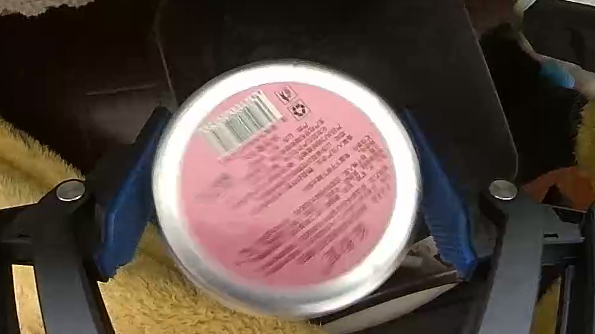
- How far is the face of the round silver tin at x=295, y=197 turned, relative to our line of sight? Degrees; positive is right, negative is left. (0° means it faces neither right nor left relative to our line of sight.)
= 4
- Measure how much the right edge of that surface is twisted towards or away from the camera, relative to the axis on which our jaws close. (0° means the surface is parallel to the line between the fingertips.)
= away by 2 degrees
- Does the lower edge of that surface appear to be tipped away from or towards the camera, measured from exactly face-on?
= towards
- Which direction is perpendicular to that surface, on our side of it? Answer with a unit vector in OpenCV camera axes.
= [0.07, -0.24, -0.97]
